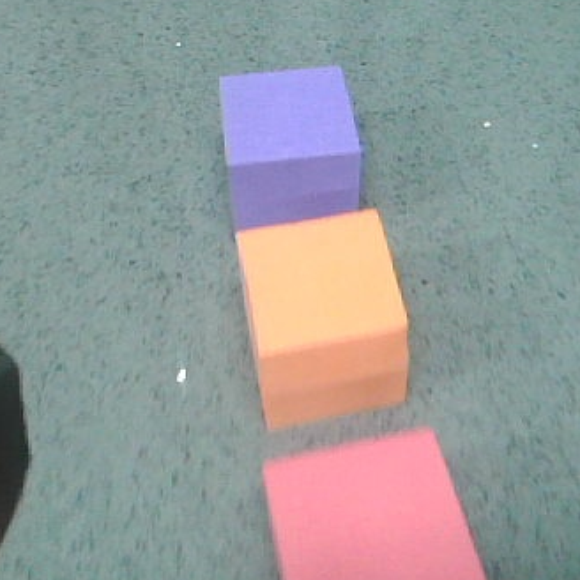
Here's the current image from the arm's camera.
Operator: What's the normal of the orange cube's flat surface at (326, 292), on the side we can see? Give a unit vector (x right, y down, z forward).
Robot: [-0.05, -0.57, -0.82]
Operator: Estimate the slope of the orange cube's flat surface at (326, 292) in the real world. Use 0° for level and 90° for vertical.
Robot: 1 degree
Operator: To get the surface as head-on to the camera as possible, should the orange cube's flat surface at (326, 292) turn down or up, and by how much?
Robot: Turn it down by 35 degrees
